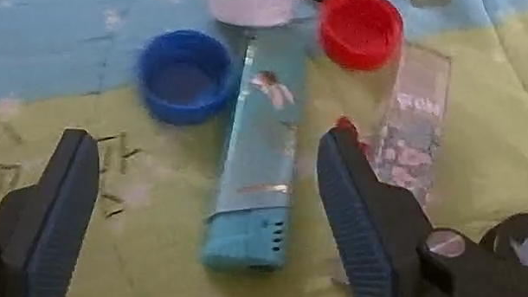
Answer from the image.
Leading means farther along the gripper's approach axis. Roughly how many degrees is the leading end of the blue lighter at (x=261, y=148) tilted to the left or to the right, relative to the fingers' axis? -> 13° right
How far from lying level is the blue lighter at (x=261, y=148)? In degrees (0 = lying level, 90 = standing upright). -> 2°
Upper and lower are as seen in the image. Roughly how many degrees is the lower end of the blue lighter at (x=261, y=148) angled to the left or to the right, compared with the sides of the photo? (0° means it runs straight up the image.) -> 9° left
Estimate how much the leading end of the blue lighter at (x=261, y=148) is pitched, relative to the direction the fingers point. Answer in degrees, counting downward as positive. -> -30
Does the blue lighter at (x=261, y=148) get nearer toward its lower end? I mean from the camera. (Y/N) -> Y
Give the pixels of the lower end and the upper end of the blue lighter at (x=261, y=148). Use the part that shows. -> (x=239, y=274) and (x=280, y=20)
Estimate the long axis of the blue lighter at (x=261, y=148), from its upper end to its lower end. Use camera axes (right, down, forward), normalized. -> x=-0.13, y=0.86, z=-0.49
